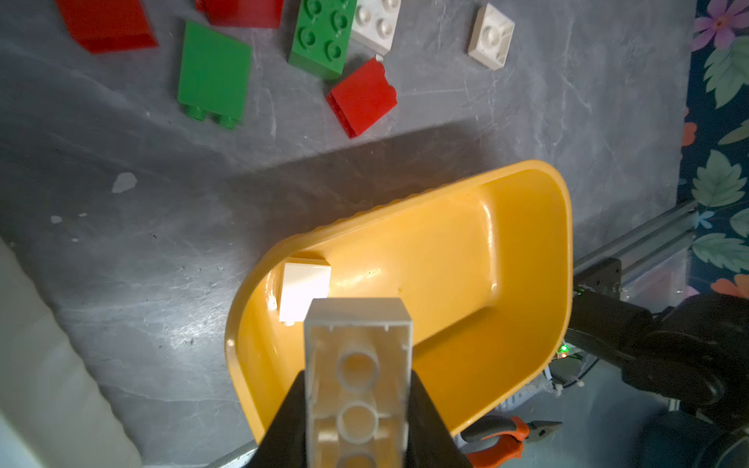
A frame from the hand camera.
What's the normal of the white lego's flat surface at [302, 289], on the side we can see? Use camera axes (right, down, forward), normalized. [0.37, 0.30, -0.88]
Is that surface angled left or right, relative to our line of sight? Right.
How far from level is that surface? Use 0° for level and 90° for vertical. 9 degrees.
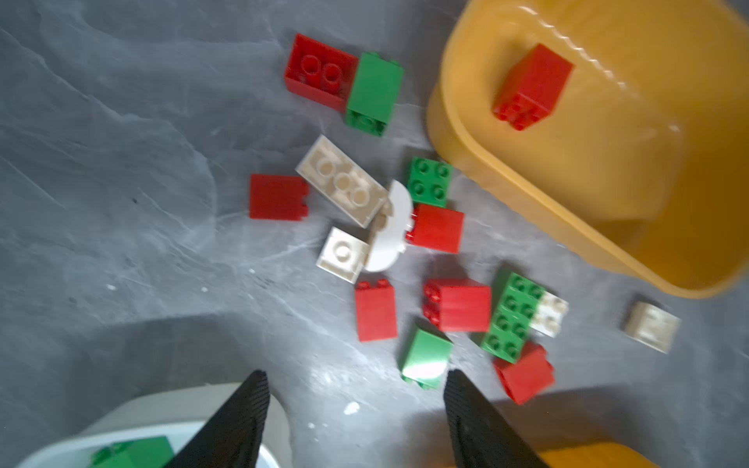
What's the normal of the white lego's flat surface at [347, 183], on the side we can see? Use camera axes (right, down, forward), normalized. [0.09, 0.05, -1.00]
